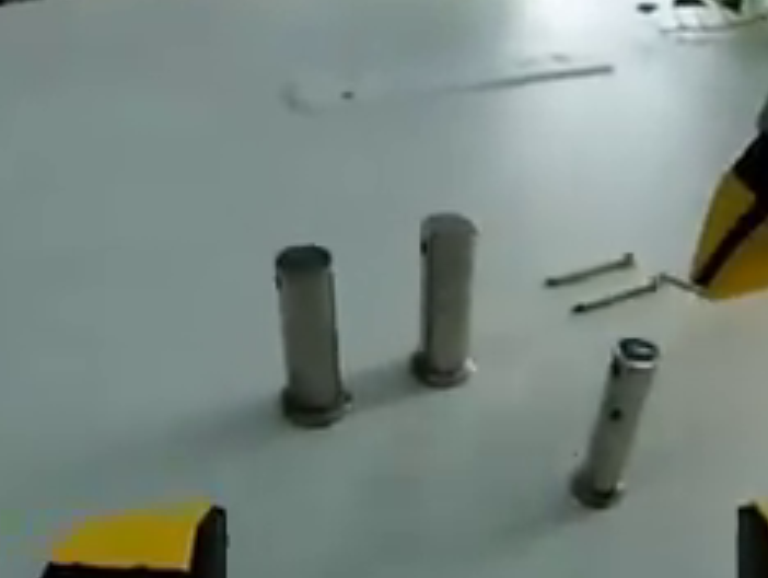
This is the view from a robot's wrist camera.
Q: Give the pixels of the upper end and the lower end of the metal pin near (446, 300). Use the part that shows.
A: (451, 215) and (442, 385)
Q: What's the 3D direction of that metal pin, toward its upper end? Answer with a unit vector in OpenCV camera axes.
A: (0.00, -0.82, -0.57)
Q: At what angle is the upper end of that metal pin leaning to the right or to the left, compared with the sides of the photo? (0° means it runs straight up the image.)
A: right by 3 deg
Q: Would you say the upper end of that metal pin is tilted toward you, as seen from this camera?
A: yes
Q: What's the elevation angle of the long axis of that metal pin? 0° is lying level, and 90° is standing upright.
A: 89 deg
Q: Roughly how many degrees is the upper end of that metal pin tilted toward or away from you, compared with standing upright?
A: away by 1 deg
